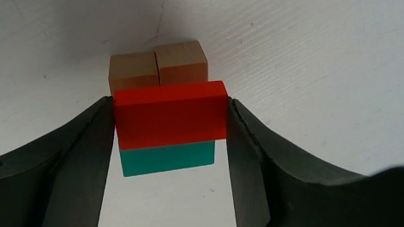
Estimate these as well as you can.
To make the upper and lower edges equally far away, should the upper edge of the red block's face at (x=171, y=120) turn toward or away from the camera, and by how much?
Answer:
Turn it 35 degrees away from the camera
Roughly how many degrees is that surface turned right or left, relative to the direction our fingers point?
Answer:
7 degrees right
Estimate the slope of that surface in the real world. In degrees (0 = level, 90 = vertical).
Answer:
5 degrees
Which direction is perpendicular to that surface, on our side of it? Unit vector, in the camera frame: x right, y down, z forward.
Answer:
[0.15, 0.55, -0.82]
